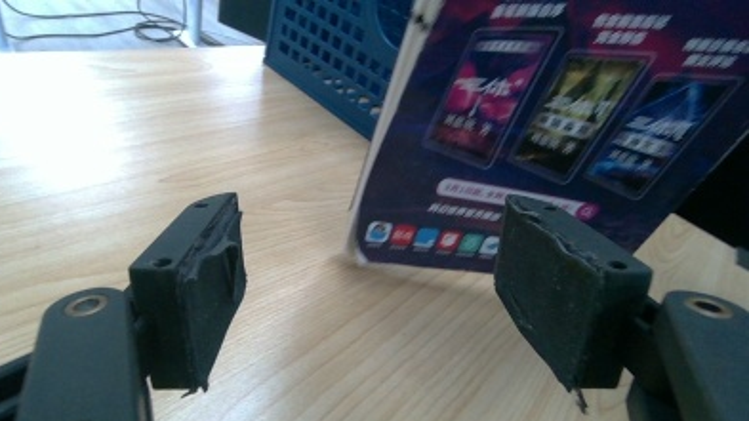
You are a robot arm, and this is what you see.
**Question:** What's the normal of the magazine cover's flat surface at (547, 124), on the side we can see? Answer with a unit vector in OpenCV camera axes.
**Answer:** x=0.00, y=0.56, z=-0.83

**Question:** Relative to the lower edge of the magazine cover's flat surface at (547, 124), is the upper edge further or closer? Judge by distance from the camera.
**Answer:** closer

